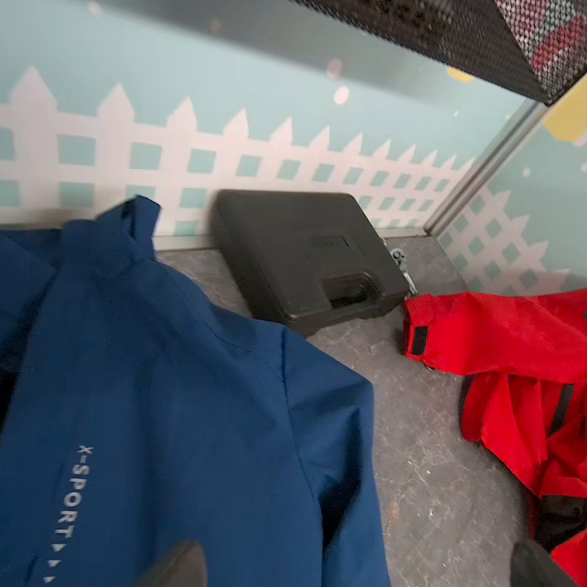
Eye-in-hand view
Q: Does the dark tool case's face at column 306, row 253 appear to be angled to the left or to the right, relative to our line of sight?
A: right
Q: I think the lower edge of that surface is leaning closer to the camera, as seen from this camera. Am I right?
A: yes
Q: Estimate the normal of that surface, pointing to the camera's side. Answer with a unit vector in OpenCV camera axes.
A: [0.39, -0.61, -0.69]
